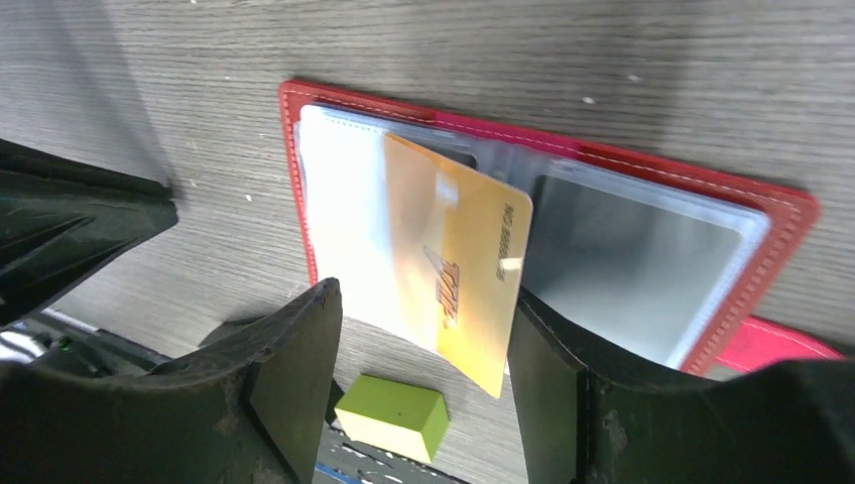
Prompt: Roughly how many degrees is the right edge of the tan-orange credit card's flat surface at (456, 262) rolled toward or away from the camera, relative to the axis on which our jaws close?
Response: 45° toward the camera

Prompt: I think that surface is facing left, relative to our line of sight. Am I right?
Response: Yes

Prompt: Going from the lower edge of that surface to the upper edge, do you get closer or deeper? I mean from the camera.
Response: Closer

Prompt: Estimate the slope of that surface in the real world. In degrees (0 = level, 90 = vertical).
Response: 21°

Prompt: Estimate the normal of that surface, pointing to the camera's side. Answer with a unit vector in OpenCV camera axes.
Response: (-0.71, 0.38, -0.59)

